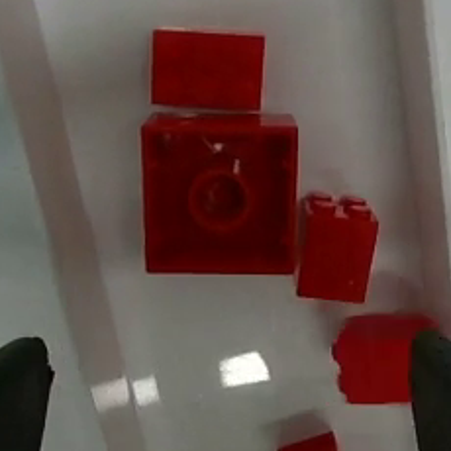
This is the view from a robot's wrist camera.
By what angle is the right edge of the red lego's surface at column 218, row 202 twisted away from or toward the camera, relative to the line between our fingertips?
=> 1 degree away
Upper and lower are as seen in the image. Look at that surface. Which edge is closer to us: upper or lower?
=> Upper
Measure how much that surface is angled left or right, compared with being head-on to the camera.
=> 2 degrees left
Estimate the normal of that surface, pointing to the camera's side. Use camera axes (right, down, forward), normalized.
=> (-0.03, 0.24, -0.97)
